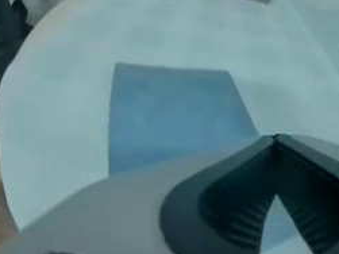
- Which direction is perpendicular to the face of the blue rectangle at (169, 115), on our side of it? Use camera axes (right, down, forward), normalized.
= x=-0.02, y=-0.55, z=-0.83
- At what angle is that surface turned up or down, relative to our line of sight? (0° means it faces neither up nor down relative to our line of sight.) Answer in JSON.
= {"direction": "up", "degrees": 36}
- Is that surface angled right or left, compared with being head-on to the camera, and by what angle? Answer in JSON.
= {"direction": "left", "degrees": 1}
